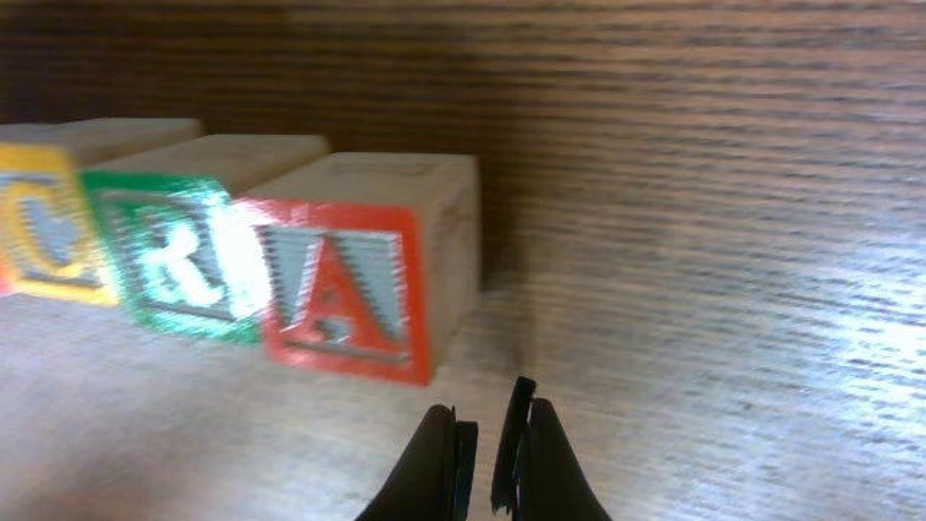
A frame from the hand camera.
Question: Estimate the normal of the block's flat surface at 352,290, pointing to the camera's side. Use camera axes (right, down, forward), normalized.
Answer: x=-0.26, y=0.40, z=-0.88

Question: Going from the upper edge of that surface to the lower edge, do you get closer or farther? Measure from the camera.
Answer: Farther.

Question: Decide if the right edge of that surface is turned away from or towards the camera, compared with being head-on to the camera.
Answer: Towards the camera.

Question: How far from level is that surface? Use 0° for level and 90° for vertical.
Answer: 1 degree.

